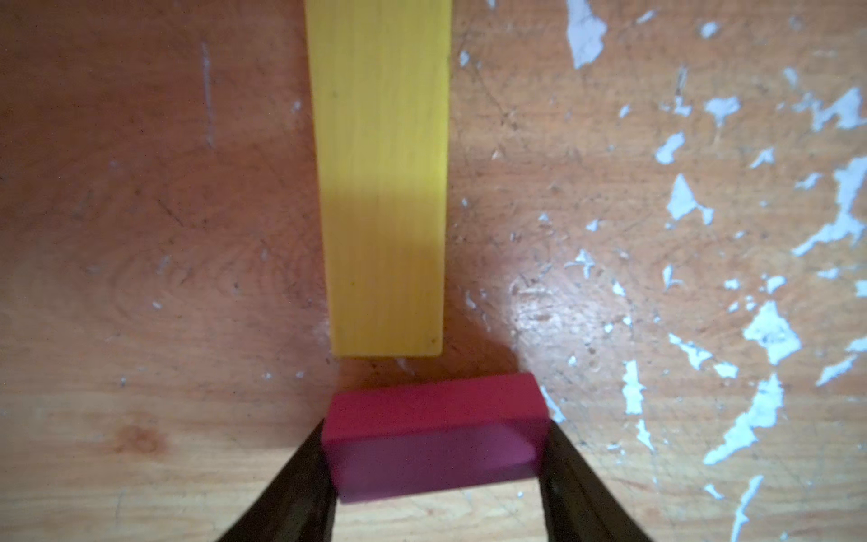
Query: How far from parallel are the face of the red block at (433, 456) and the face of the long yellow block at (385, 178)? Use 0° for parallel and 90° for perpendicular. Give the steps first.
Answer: Normal (right, down, forward): x=0.05, y=0.37, z=-0.93
Other normal: x=0.01, y=0.30, z=-0.95
Result: 5°.
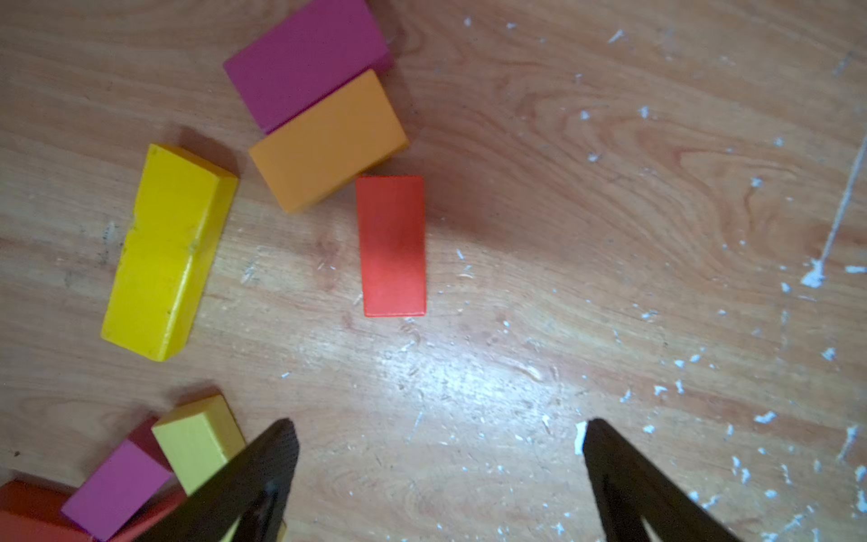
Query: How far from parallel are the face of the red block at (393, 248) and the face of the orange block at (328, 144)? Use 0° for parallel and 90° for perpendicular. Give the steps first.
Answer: Normal (right, down, forward): x=0.02, y=0.23, z=-0.97
Other normal: x=0.00, y=0.23, z=-0.97
Result: 1°.
